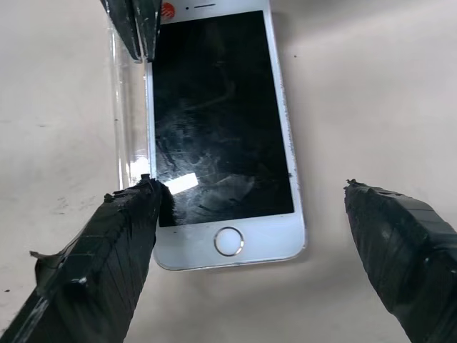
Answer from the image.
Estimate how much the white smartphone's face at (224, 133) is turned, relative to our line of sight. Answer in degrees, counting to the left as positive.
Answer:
4
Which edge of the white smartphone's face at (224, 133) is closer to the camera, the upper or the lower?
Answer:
Lower.
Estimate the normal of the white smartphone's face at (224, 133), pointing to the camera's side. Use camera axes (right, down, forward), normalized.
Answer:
[-0.05, -0.23, -0.97]
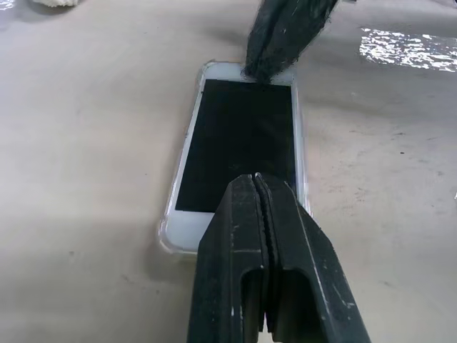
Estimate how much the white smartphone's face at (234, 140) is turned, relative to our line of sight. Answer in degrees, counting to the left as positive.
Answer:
-2
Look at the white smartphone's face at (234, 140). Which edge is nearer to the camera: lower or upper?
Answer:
Lower.
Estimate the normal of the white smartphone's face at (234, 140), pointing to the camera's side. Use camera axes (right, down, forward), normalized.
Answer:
[0.01, -0.56, -0.83]
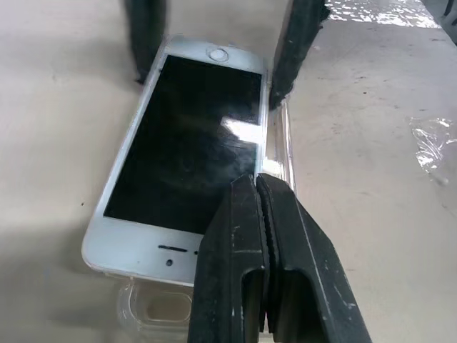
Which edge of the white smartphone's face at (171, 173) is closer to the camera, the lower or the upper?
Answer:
Lower.
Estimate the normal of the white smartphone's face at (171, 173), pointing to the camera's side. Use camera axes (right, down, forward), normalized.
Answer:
[0.11, -0.51, -0.85]
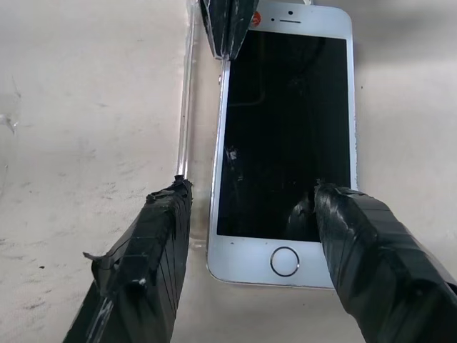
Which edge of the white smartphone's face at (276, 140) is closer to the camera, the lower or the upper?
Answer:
Lower.
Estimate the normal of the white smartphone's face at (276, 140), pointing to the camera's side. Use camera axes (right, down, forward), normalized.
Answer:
[0.05, -0.24, -0.97]
